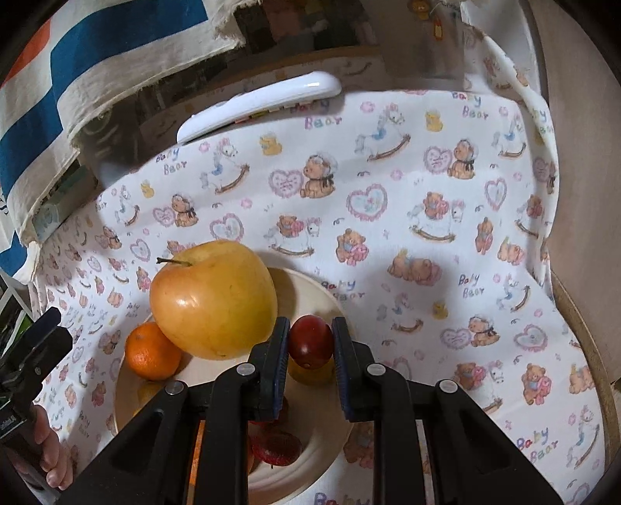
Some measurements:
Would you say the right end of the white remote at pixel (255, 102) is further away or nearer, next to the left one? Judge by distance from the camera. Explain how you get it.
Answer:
Ends: right (340, 82); left (175, 136)
Axis, left to right (right, down, forward): (0.96, -0.06, -0.28)
Result: Nearer
